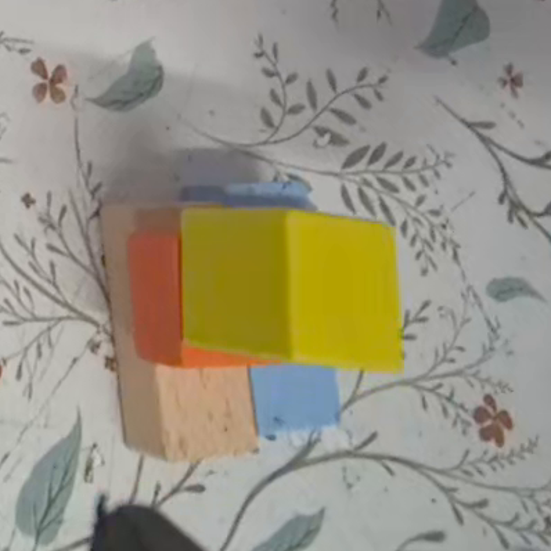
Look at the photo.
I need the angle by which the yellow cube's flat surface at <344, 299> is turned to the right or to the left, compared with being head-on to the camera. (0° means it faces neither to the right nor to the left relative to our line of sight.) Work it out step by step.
Normal (right, down, forward): [0.73, 0.00, -0.68]
Result: To the right by 50°.
